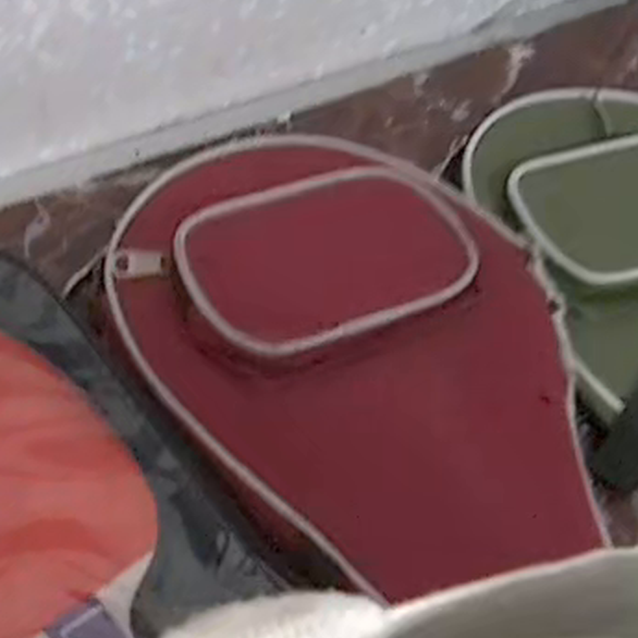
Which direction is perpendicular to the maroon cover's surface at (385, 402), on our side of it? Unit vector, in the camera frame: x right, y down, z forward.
(0.24, -0.57, -0.79)
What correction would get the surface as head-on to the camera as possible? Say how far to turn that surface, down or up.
Turn it down by 33°.
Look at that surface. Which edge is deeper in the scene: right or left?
Right.
